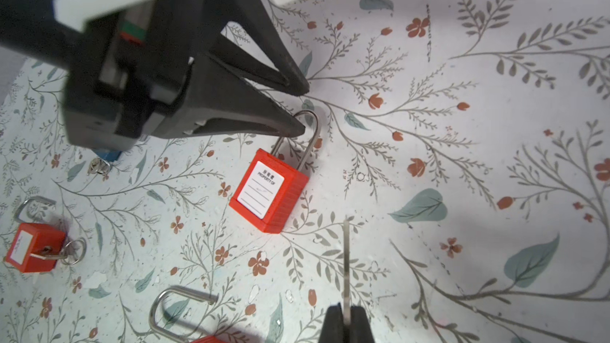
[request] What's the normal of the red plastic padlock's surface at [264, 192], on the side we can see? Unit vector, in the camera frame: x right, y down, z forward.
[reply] (-0.45, -0.26, -0.85)
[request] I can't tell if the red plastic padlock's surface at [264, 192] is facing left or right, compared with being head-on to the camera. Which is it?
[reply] left
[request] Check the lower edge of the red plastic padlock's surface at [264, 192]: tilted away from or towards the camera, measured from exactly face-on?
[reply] towards the camera
